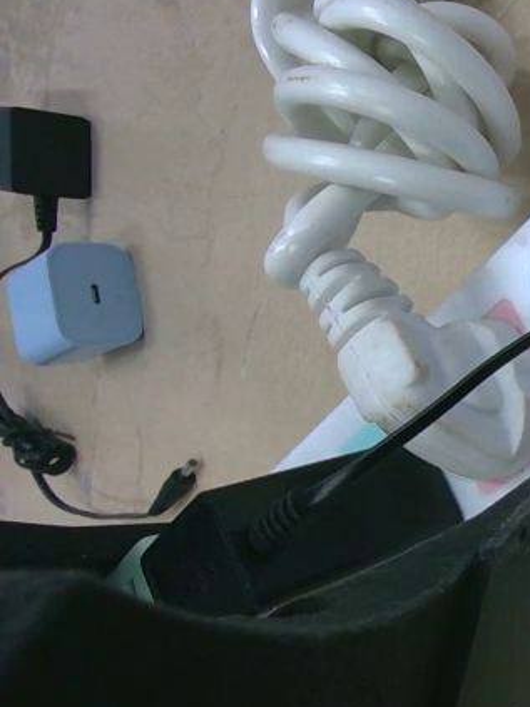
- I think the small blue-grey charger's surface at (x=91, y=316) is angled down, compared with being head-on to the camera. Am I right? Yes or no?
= no
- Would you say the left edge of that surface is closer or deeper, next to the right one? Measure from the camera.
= closer
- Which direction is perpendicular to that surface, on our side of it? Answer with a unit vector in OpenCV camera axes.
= x=0.39, y=-0.20, z=-0.90
